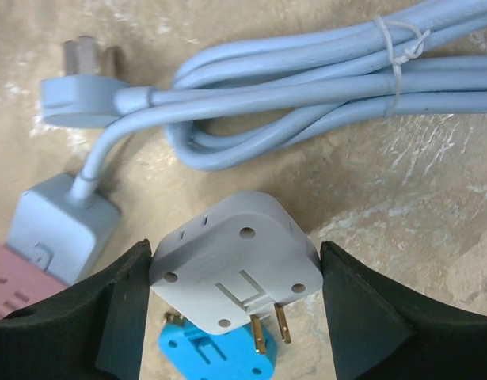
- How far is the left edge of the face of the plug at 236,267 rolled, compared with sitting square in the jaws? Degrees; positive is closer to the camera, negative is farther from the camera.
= -1
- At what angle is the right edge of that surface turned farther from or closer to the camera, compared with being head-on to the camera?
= 2 deg closer to the camera.
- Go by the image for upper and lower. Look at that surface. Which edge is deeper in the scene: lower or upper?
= The lower edge.
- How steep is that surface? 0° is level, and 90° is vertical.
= 14 deg.
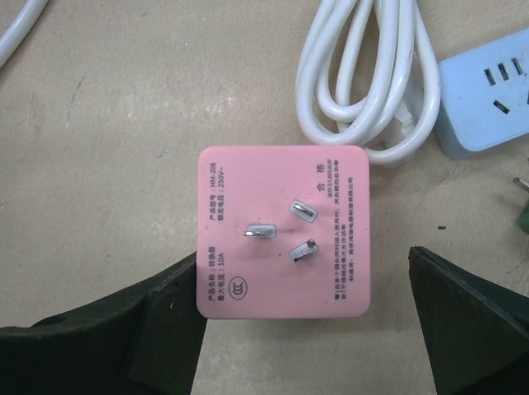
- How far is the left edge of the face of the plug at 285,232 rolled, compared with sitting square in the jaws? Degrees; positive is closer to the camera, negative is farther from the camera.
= -1
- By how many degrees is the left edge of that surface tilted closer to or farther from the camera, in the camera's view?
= 5 deg farther from the camera.
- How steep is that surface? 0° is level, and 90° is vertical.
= 2 deg.
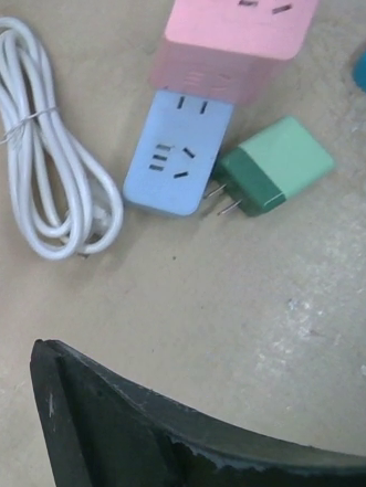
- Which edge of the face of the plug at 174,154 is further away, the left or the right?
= The right edge.
